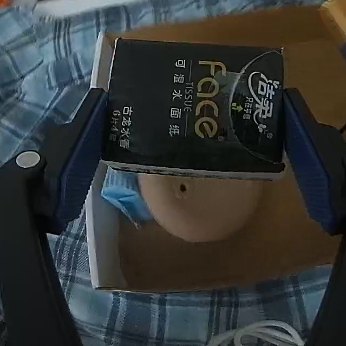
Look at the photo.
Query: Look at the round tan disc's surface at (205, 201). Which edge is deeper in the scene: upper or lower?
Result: The upper edge
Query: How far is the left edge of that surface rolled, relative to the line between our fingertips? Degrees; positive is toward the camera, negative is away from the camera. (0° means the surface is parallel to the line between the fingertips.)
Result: 26
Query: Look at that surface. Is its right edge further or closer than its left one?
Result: Further
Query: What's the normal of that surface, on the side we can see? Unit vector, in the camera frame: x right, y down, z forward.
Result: x=0.39, y=-0.21, z=-0.89
